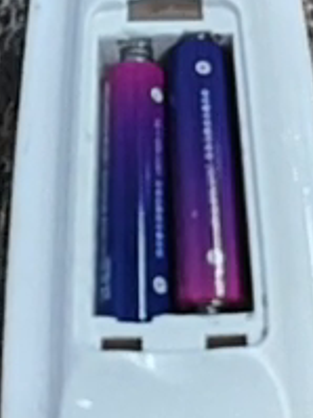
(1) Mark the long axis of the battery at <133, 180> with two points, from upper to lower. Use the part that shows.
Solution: <134, 40> and <133, 320>
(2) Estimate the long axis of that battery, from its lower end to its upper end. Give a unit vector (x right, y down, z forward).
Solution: (-0.01, -0.91, 0.41)
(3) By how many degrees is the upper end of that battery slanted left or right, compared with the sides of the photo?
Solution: 0°.
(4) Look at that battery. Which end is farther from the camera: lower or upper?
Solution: Upper.
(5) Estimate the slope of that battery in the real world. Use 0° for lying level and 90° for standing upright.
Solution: 3°.
